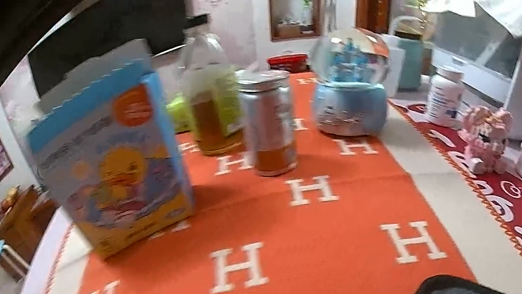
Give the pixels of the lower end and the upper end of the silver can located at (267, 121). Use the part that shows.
(272, 176) and (264, 66)

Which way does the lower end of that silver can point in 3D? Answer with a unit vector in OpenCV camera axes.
x=0.13, y=0.92, z=0.37

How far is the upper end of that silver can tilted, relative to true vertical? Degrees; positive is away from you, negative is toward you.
5

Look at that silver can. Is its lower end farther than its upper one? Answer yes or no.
yes

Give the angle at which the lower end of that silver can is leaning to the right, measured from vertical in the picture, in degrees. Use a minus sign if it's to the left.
4

